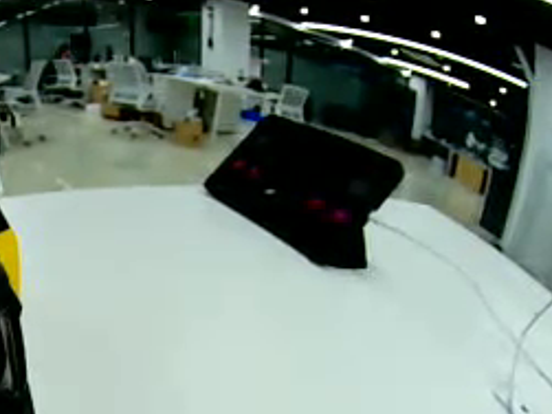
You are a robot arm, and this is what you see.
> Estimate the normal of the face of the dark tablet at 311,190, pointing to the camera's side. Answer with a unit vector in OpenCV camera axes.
(-0.47, -0.50, -0.73)
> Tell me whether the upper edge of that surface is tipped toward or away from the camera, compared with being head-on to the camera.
Away from the camera.
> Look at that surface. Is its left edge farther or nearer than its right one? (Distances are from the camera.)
Farther.
